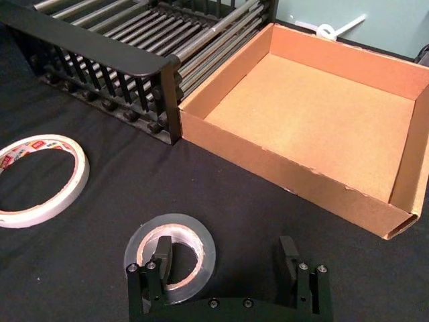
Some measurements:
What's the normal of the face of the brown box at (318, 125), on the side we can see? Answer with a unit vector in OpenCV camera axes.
x=-0.01, y=-0.62, z=-0.78
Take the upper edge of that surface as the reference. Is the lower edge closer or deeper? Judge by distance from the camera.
closer
